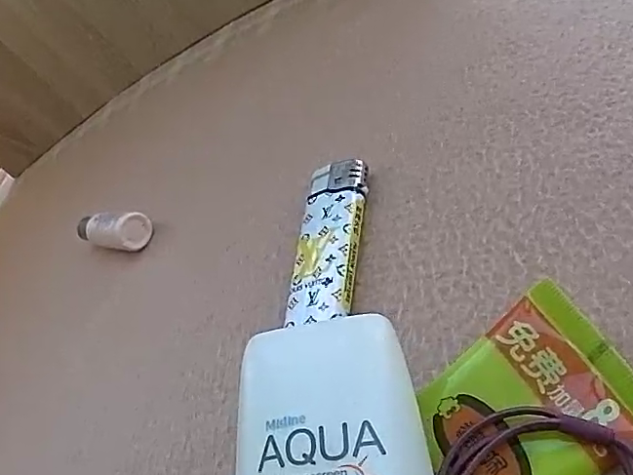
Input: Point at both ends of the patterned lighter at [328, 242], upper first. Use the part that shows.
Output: [341, 156] and [315, 329]
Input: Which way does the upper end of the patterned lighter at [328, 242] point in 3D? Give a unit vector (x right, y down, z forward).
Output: [0.12, -0.79, 0.60]
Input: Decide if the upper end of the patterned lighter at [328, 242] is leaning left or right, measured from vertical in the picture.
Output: Right
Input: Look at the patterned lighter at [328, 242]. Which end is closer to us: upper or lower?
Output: Lower
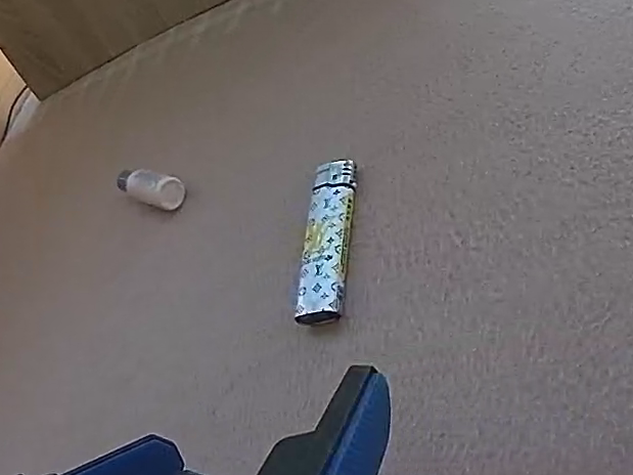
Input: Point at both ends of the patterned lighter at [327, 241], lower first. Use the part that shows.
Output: [317, 326] and [340, 157]
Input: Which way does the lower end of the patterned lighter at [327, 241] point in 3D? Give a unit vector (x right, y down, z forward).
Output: [-0.14, 0.86, -0.50]
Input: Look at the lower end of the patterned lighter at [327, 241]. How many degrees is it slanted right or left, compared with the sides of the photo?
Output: Left by 8 degrees
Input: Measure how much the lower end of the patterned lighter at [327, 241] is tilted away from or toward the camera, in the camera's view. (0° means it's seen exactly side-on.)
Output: Toward by 30 degrees
